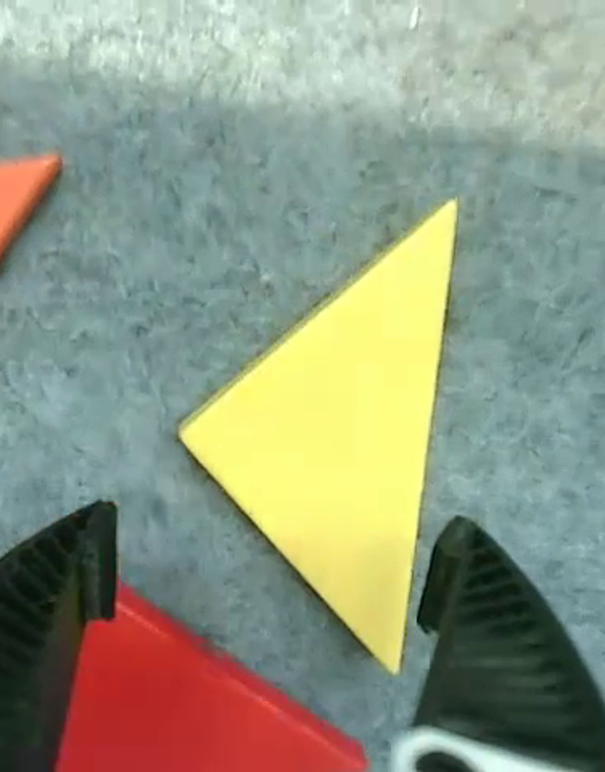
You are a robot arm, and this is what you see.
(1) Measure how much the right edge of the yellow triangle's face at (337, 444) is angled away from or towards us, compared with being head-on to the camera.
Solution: away by 14°
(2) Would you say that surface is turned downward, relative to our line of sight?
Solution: yes
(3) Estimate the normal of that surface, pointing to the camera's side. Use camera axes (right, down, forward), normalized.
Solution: [0.19, 0.15, -0.97]
